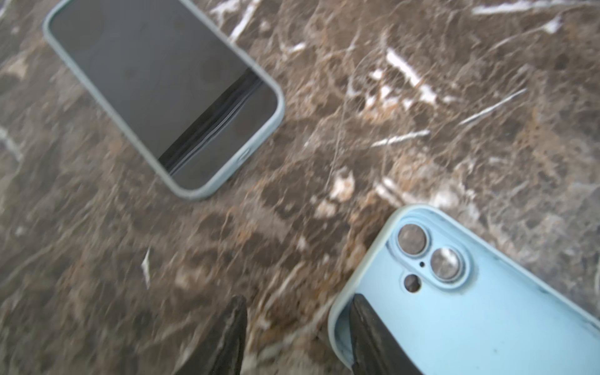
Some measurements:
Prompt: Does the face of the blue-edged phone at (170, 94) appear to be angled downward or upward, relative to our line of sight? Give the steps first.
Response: Normal (right, down, forward): [-0.06, -0.17, -0.98]
Result: upward

